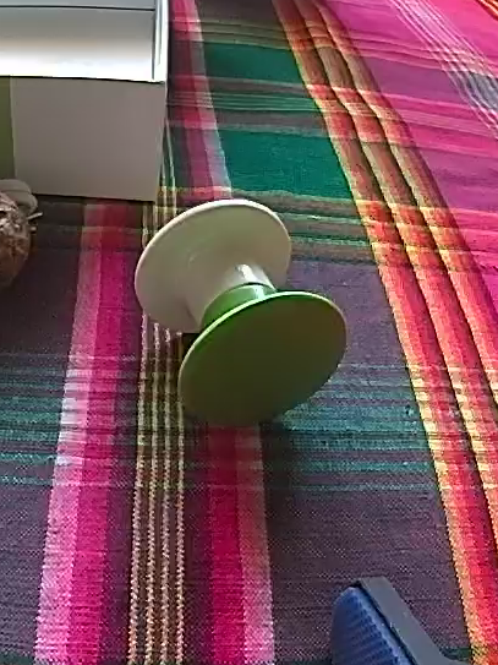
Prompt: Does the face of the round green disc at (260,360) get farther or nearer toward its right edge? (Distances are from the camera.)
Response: Farther.

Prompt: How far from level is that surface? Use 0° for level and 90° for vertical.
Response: 85 degrees.

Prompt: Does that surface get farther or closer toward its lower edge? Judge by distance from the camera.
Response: Farther.

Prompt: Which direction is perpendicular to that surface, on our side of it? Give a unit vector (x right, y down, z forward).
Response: [0.32, 0.62, -0.71]

